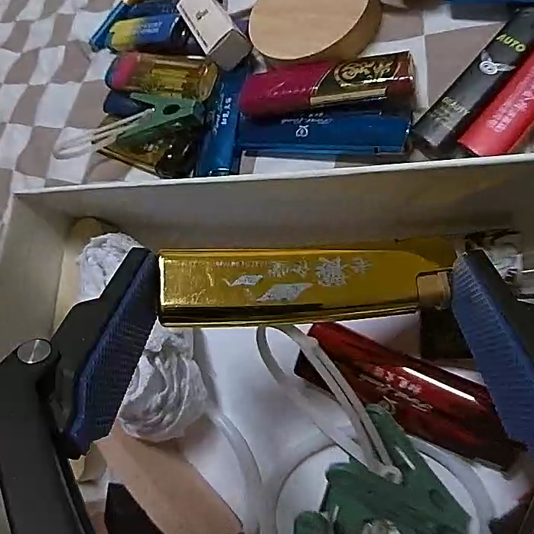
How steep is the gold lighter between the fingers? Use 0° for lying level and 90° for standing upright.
27 deg
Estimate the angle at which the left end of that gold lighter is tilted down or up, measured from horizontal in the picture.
down by 2 deg
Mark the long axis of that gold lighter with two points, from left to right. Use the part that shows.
(158, 288) and (455, 275)
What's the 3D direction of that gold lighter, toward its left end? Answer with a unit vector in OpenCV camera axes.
(-1.00, 0.03, -0.01)
